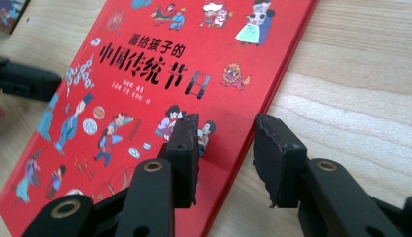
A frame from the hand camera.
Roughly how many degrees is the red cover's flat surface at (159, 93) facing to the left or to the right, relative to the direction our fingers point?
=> left by 26°
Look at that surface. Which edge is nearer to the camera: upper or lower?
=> lower
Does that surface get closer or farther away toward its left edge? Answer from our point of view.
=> farther away
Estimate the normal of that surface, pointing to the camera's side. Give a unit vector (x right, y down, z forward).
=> (-0.39, -0.25, -0.89)
